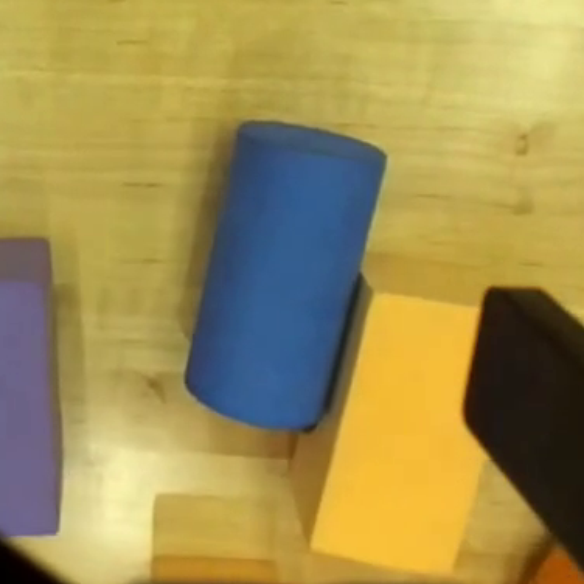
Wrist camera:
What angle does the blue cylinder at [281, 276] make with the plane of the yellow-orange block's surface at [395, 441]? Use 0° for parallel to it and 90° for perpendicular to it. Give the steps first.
Ends: lower [251, 424]; upper [312, 129]
Axis, upper to lower (right, down, forward): (-0.20, 0.93, 0.30)
Other normal: (0.14, 0.34, -0.93)
Result: 0°.
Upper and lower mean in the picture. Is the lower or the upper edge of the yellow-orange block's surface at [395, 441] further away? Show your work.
Normal (right, down, forward): (0.14, 0.34, -0.93)
Result: Lower.
